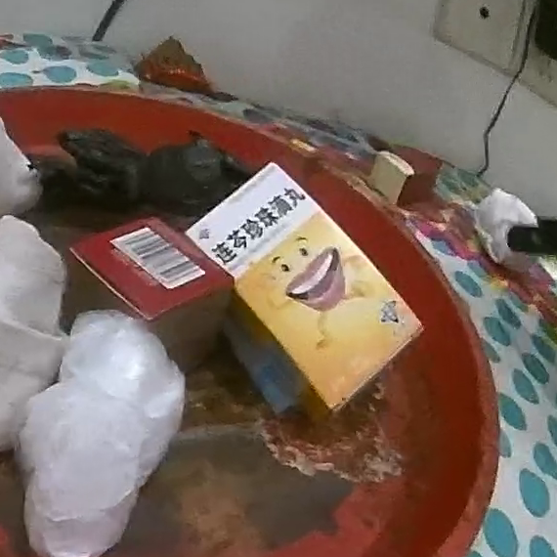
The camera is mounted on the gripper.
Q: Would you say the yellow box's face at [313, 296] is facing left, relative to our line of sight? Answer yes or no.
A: No
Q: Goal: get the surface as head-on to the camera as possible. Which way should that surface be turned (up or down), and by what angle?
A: Turn it down by 23 degrees
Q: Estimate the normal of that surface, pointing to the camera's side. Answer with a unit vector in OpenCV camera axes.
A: x=0.17, y=-0.41, z=-0.90
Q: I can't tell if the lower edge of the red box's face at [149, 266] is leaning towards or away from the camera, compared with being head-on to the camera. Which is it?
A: Towards the camera
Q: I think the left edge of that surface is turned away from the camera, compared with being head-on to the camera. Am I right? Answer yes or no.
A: No
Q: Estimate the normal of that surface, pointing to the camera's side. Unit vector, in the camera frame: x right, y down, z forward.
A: x=0.29, y=-0.77, z=-0.57
